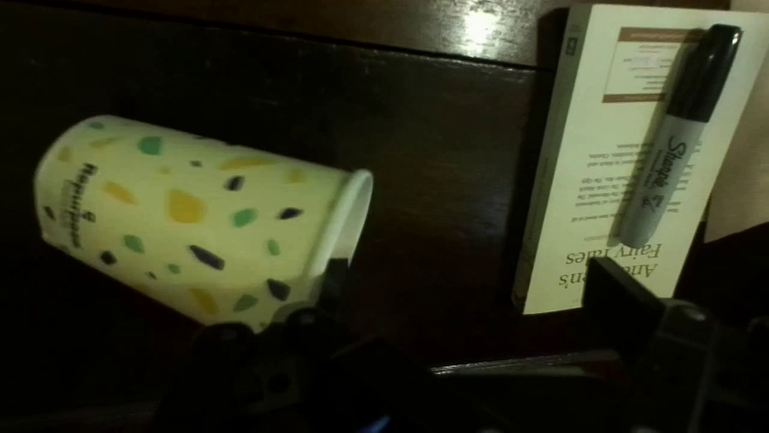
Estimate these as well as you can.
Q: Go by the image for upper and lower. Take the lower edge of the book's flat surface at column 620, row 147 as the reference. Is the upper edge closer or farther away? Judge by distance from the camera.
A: Closer.
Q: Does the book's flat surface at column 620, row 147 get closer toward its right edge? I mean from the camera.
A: No.
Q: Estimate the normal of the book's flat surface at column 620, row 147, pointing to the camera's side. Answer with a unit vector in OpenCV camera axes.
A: (0.24, 0.43, -0.87)
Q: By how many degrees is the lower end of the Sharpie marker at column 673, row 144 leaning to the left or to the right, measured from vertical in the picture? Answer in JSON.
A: {"direction": "left", "degrees": 24}
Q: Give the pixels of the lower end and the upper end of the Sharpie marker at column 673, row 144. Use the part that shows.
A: column 628, row 246 and column 727, row 25
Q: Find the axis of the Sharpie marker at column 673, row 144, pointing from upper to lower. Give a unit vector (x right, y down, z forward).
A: (-0.16, 0.90, 0.41)
